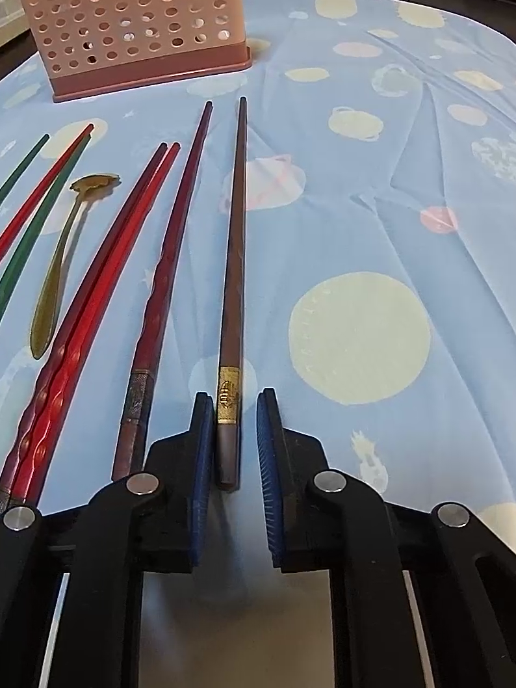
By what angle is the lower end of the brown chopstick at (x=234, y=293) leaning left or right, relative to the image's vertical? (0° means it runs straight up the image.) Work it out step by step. Ends: lower (x=225, y=490); upper (x=243, y=97)
Result: 3 degrees left
